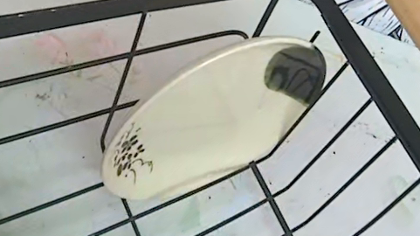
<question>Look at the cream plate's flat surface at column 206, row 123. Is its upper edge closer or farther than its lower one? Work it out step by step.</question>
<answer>Normal (right, down, forward): x=0.42, y=0.78, z=-0.46
Result: Closer.</answer>
